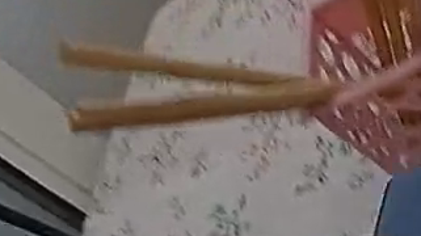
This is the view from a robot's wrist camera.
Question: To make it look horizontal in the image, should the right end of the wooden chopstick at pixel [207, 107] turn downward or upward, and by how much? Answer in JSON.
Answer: {"turn": "down", "degrees": 6}

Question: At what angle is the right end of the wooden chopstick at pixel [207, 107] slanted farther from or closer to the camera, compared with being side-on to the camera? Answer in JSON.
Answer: {"direction": "farther", "degrees": 24}

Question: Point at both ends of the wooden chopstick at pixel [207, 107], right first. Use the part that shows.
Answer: [347, 89] and [68, 120]

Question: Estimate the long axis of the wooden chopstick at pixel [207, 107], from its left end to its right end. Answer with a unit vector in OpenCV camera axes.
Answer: [0.91, -0.13, 0.40]

